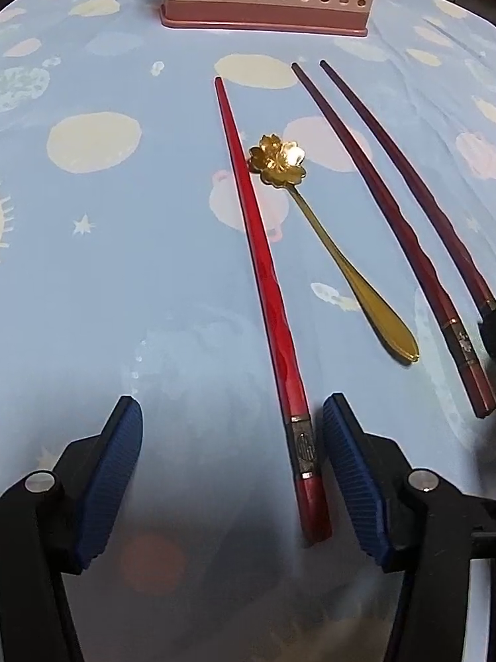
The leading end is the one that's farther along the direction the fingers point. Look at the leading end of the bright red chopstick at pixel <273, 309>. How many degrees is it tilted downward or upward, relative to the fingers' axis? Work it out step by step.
Ends: upper <216, 77>; lower <320, 542>
Axis, lower to upper (right, down, forward): x=-0.16, y=-0.89, z=0.43
Fingers: x=-0.05, y=-0.35, z=0.94
Result: 43° upward
